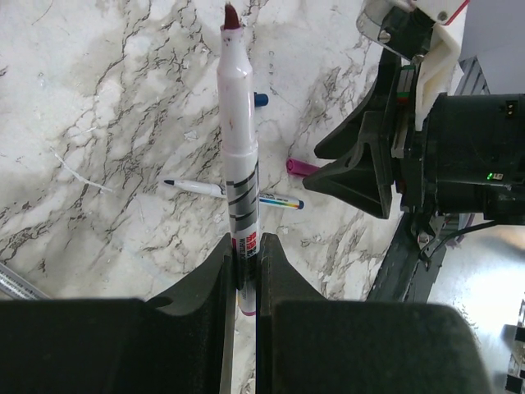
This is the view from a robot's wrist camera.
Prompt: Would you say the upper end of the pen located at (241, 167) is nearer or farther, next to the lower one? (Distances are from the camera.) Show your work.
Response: Ends: upper (231, 3); lower (250, 315)
Axis, lower to upper (right, down, forward): [-0.01, -0.81, -0.59]
Result: nearer

